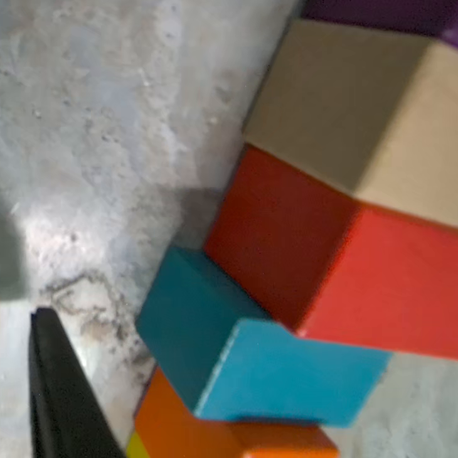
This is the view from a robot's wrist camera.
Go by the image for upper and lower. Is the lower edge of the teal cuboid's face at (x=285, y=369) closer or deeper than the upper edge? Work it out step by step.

Normal (right, down, forward): (0.60, 0.50, -0.63)
Result: deeper

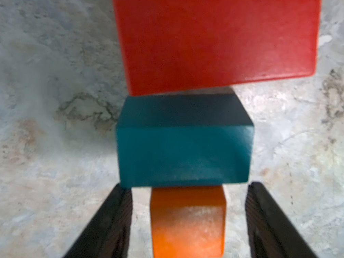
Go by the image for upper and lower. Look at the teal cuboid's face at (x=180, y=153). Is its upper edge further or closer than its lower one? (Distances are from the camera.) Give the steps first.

Normal (right, down, forward): (-0.01, 0.50, -0.87)
Result: closer

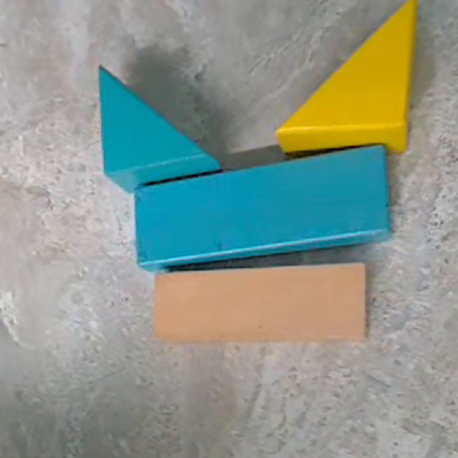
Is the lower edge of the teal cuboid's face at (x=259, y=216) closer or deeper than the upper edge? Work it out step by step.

Normal (right, down, forward): (-0.12, -0.24, -0.96)
Result: closer

